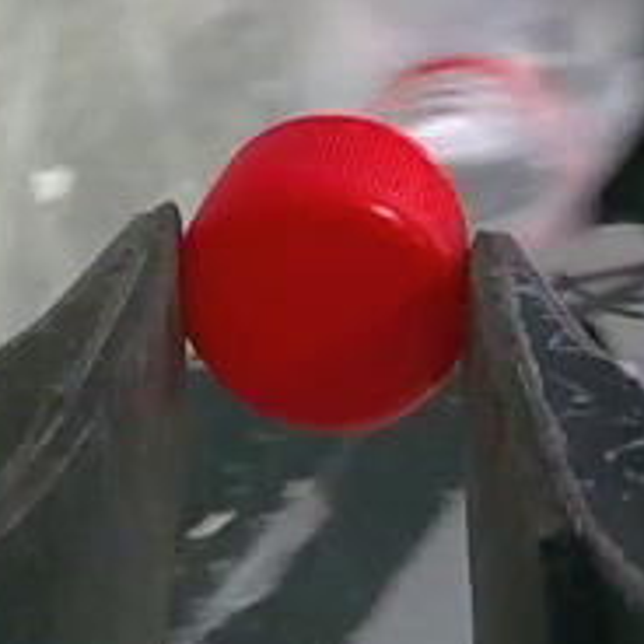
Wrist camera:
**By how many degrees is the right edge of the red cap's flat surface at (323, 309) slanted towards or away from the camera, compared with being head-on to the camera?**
8° towards

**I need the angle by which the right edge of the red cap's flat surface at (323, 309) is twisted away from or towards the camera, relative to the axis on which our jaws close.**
3° towards

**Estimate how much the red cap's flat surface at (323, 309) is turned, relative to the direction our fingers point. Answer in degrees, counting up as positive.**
27

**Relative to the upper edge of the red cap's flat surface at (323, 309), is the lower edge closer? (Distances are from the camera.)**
no

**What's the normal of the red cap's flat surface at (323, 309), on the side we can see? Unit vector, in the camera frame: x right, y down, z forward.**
(-0.11, 0.55, -0.83)

